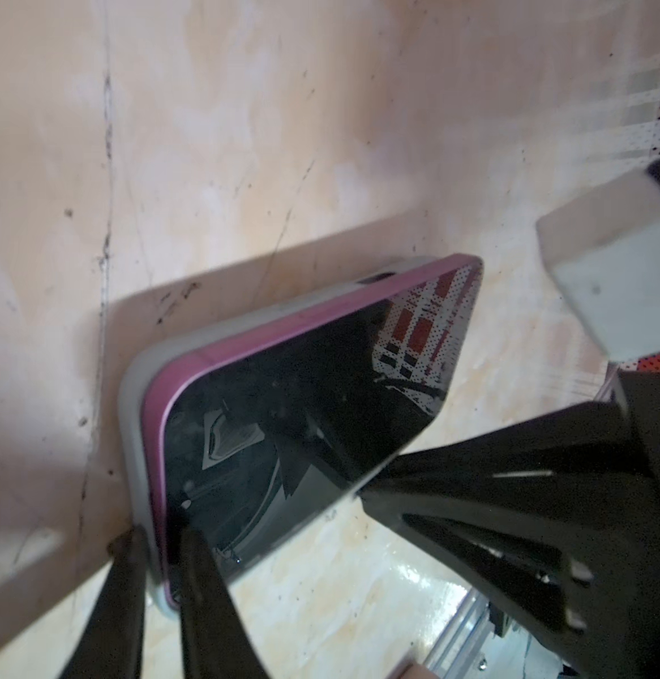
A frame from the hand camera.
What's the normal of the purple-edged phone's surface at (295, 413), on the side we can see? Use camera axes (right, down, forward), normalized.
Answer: [0.80, 0.29, -0.53]
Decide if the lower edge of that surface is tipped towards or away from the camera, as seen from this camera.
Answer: Away from the camera.
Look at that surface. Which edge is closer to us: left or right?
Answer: The left edge.
